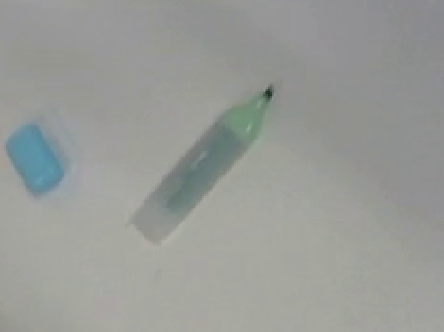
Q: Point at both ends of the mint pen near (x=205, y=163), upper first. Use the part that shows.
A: (x=273, y=88) and (x=142, y=234)
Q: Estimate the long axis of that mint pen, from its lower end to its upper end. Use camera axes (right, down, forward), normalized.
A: x=0.67, y=-0.74, z=-0.04
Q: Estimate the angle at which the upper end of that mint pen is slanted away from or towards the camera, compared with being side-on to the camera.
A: towards by 3 deg
